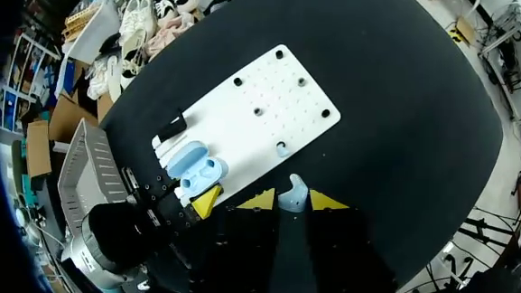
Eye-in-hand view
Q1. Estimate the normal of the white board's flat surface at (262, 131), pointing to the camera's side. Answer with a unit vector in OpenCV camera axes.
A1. (-0.18, -0.04, -0.98)

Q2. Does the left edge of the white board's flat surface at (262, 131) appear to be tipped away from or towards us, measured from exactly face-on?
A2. Away from us

